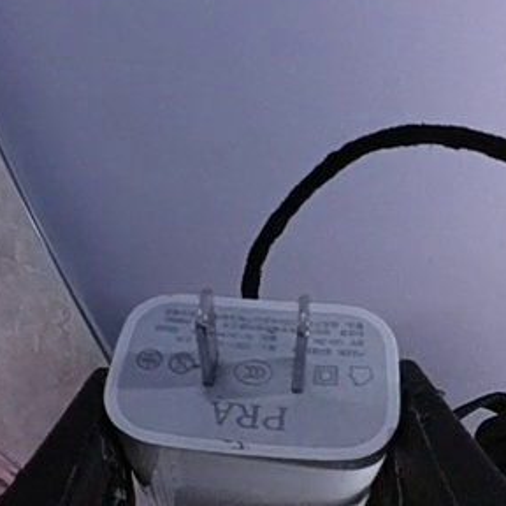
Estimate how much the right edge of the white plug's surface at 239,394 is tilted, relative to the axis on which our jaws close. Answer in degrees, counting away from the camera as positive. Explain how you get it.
Normal (right, down, forward): (0.05, -0.55, -0.83)
Line between the fingertips: (1.00, -0.02, 0.00)
Result: 4
